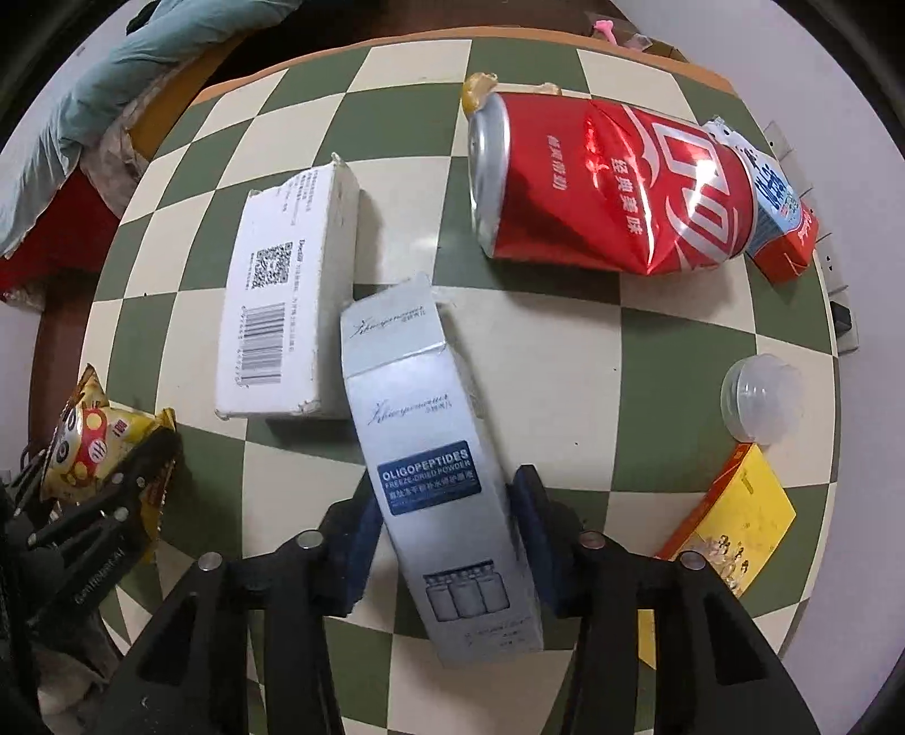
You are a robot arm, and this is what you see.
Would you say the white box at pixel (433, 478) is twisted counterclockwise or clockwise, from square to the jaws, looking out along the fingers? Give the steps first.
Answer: Ends: upper (375, 286); lower (500, 664)
Axis, lower to upper (right, down, forward): [-0.31, -0.91, 0.26]
Fingers: [-0.01, -0.21, 0.98]
Result: Counterclockwise.
